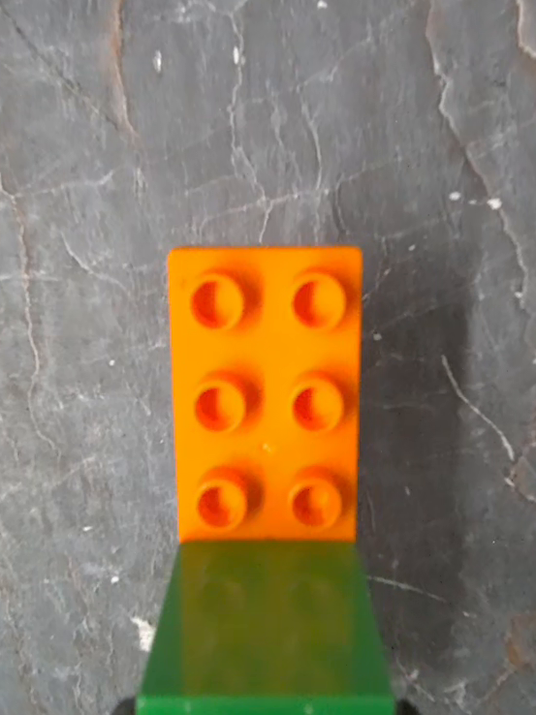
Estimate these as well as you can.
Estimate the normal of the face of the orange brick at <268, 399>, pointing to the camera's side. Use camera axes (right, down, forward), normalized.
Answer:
x=-0.01, y=0.18, z=-0.98
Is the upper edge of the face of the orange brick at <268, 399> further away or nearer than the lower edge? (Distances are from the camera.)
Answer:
nearer
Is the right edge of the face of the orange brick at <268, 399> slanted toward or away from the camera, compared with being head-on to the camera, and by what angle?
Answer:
1° toward
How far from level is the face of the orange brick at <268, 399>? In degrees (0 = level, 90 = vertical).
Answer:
3°
